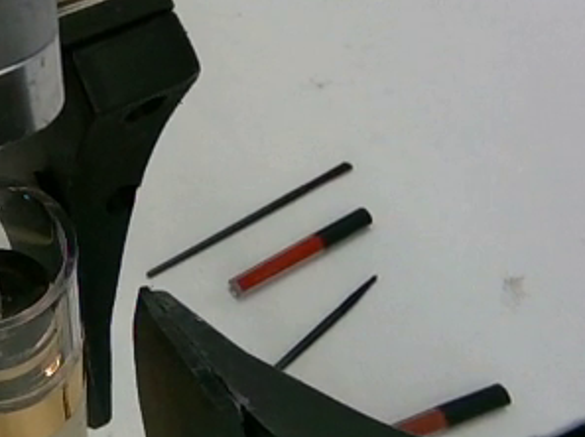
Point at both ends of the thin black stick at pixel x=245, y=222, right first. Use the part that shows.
x=350, y=164 and x=147, y=276
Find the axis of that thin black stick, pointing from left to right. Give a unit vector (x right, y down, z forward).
x=0.79, y=-0.47, z=0.39
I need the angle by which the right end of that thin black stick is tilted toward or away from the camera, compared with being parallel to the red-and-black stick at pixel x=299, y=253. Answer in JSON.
{"direction": "away", "degrees": 2}
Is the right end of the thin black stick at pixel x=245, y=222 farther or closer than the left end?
farther
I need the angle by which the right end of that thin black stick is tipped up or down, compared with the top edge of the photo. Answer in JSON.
{"direction": "up", "degrees": 29}
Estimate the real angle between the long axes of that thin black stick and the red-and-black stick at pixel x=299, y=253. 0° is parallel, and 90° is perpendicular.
2°
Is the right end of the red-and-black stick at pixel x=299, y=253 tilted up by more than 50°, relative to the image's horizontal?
no
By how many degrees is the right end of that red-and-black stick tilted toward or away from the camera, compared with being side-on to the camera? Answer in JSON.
{"direction": "away", "degrees": 20}
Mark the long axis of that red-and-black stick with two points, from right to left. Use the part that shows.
x=370, y=214 and x=231, y=291
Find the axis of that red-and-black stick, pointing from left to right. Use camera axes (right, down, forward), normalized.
x=0.80, y=-0.47, z=0.36
